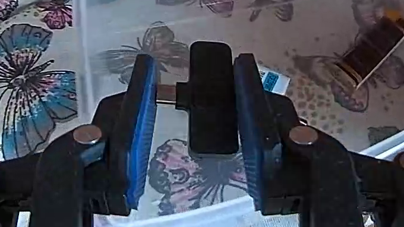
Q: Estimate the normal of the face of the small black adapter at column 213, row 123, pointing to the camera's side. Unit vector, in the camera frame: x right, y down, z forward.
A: (-0.06, -0.29, -0.96)
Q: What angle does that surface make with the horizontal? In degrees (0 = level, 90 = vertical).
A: 13°
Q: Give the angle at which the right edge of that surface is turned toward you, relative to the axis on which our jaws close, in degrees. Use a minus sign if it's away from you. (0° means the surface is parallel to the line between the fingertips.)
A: 5
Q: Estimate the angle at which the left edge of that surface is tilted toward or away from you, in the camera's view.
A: 2° away
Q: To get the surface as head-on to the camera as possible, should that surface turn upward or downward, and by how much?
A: Turn it 15° down
